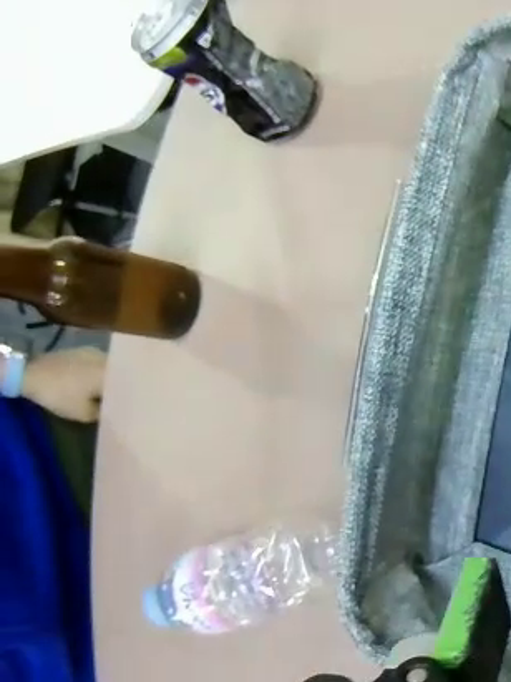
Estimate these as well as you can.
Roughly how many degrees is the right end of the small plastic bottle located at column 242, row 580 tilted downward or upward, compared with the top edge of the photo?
Upward by 21 degrees

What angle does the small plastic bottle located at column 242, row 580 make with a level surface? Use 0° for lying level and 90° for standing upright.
6 degrees

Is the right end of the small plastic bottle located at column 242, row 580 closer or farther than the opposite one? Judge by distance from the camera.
Closer

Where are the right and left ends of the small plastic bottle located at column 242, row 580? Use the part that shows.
column 339, row 541 and column 146, row 616

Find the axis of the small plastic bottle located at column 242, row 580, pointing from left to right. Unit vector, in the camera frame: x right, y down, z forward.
x=0.75, y=-0.44, z=-0.49

